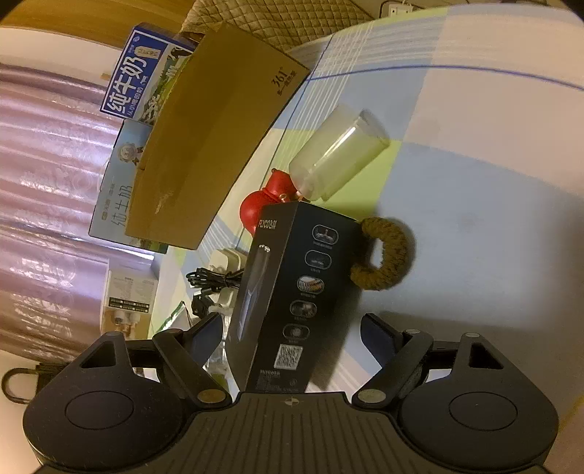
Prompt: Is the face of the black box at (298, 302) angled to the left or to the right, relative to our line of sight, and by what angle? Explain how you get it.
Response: Normal (right, down, forward): x=0.32, y=0.05, z=-0.95
Result: 21 degrees right

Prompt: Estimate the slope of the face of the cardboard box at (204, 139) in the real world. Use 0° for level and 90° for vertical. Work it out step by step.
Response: Normal (right, down, forward): x=0.35, y=0.67, z=-0.65
Up: x=-0.76, y=-0.25, z=-0.60
Result: 87 degrees

